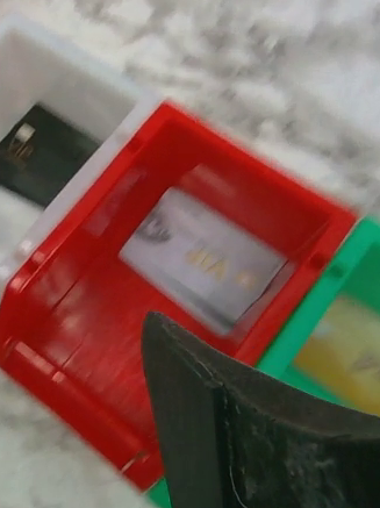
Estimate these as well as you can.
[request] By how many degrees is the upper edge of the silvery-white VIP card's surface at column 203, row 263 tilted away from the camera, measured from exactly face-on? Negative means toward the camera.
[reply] 16
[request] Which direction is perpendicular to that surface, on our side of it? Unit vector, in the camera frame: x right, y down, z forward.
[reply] [0.11, -0.29, -0.95]
